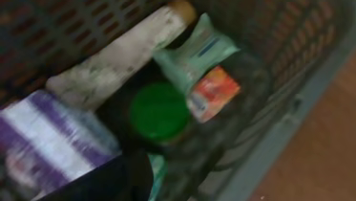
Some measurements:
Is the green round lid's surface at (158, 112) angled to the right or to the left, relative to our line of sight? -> Left
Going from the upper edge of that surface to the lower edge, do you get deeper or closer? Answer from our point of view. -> Closer
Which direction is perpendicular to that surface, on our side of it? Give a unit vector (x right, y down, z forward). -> x=-0.10, y=-0.25, z=-0.96
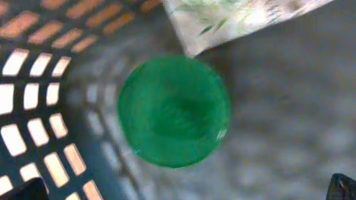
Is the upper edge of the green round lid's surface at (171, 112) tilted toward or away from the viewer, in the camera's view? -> Toward
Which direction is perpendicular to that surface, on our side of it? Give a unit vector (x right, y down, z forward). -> x=-0.19, y=0.10, z=-0.98
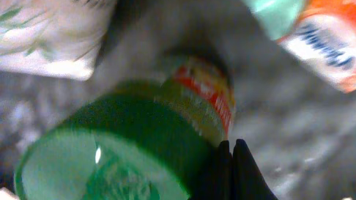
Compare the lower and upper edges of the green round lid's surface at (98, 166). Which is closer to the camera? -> Upper
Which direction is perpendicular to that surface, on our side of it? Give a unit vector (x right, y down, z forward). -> x=-0.33, y=0.34, z=-0.88
